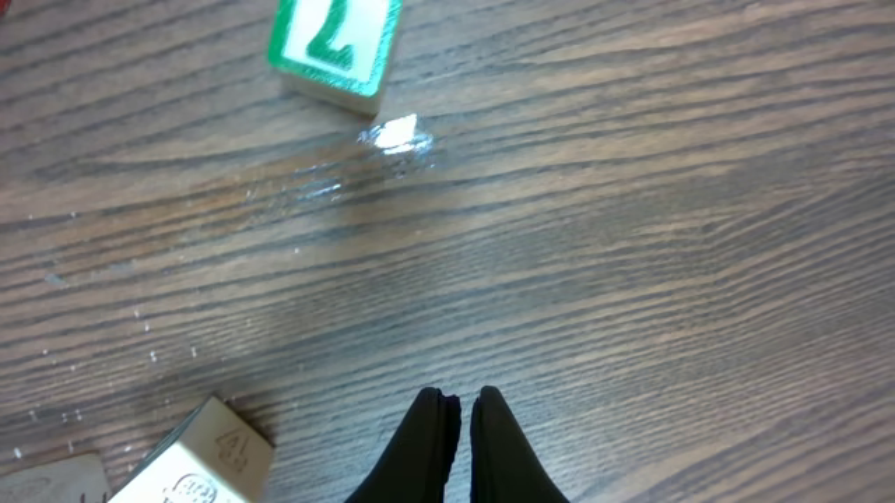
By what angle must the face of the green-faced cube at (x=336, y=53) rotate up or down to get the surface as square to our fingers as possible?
Turn it down by 17°.
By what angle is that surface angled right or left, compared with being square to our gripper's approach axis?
Right by 8°.
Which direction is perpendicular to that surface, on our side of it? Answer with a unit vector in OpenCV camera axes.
[0.13, 0.16, -0.98]
